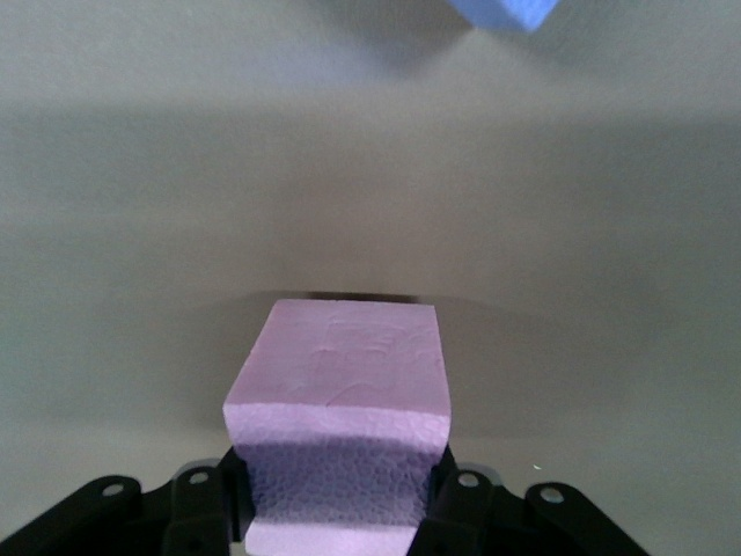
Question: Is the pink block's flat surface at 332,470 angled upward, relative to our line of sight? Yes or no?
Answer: No.

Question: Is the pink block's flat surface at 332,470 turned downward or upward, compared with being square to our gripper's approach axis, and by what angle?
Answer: 19 degrees downward.

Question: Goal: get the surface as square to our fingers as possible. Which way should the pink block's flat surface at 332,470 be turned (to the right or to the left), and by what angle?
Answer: Turn it 2 degrees to the right.

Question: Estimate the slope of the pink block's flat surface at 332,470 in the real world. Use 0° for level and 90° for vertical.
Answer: 5 degrees.

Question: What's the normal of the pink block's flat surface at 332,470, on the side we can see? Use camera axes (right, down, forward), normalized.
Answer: (-0.03, 0.39, -0.92)

